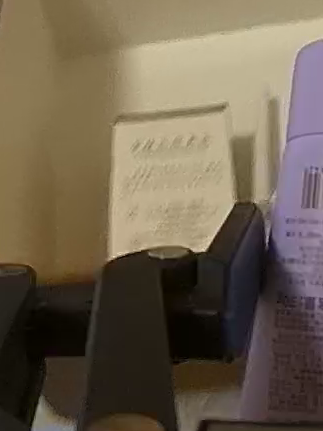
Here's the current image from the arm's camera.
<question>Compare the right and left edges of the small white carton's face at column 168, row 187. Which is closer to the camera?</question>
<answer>the right edge</answer>
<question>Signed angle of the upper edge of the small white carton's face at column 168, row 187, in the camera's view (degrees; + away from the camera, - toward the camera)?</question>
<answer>39</answer>
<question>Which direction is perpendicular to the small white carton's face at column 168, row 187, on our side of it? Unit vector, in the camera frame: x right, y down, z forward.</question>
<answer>x=-0.17, y=-0.59, z=-0.79</answer>
